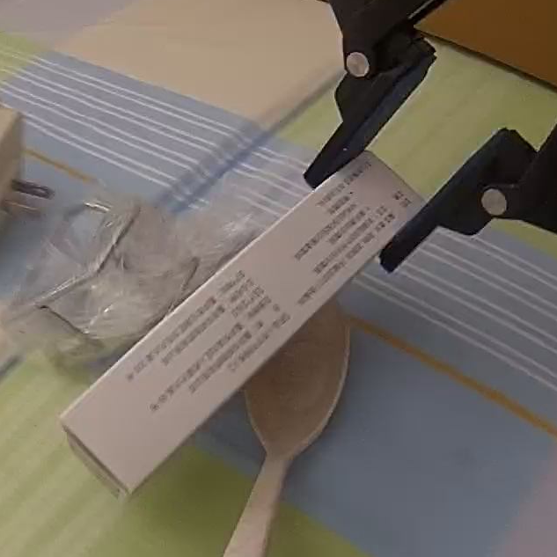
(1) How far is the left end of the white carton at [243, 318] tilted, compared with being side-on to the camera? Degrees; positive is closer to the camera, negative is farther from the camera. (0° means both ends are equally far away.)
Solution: 21
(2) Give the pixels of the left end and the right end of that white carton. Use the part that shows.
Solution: [86, 461] and [403, 179]
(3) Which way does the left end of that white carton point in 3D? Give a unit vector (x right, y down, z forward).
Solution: [-0.69, 0.61, -0.40]
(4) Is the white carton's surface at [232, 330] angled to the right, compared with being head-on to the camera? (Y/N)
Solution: Y
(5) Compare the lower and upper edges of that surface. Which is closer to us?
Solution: lower
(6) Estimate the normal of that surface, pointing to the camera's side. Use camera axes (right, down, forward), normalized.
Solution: [0.23, -0.34, -0.91]
